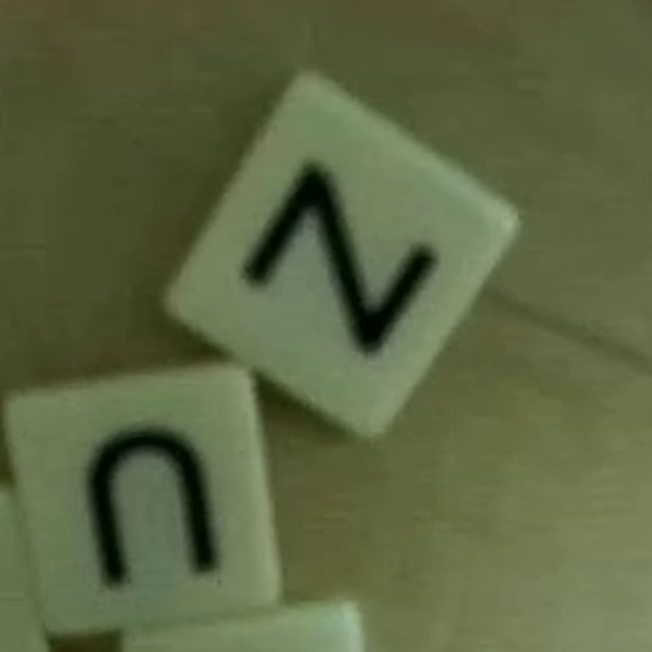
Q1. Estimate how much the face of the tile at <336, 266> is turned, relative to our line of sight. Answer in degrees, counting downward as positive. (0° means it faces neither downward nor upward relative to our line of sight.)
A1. 7

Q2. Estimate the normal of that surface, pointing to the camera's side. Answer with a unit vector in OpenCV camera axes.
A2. x=0.02, y=0.15, z=-0.99

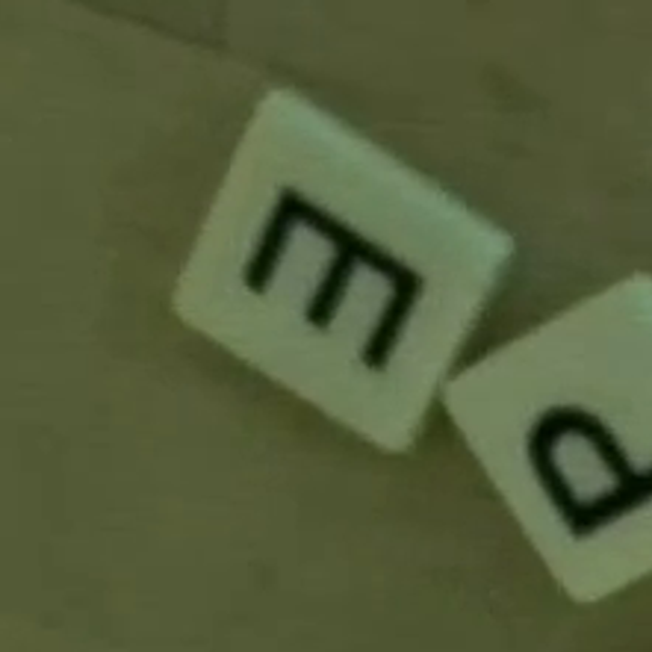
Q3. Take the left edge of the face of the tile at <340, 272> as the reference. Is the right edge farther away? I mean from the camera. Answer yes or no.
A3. no

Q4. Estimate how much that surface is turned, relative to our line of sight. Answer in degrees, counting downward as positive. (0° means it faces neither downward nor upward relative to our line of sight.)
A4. 1

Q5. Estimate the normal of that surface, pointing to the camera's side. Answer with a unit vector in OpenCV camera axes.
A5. x=-0.41, y=0.04, z=-0.91

